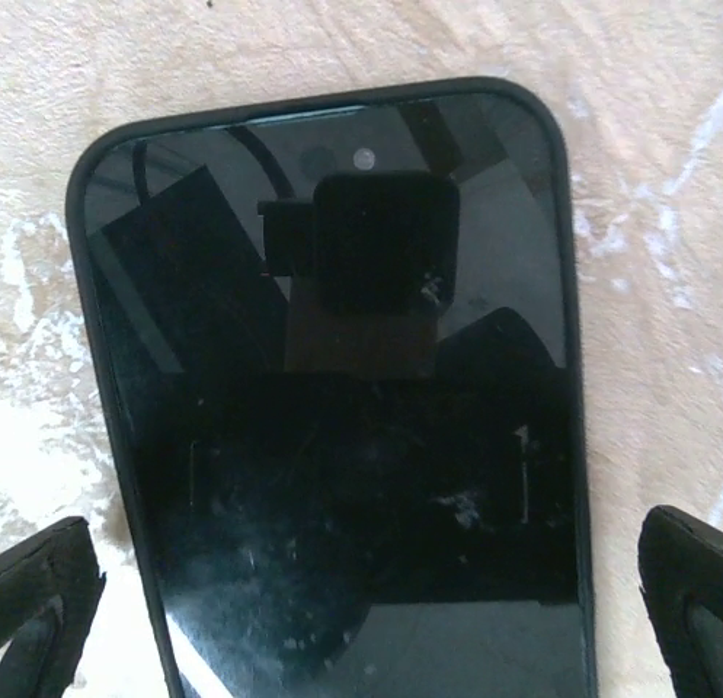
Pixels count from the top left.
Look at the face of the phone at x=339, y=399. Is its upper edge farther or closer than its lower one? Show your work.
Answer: Normal (right, down, forward): x=0.00, y=0.14, z=-0.99
Result: closer
